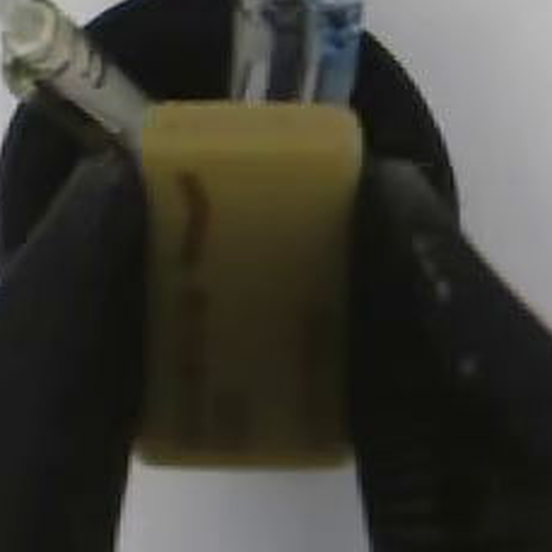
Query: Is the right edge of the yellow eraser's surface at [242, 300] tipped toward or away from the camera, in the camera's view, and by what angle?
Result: away from the camera by 1 deg
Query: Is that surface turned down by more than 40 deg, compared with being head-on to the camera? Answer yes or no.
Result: no
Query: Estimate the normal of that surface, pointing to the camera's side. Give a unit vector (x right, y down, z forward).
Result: (0.04, 0.27, -0.96)
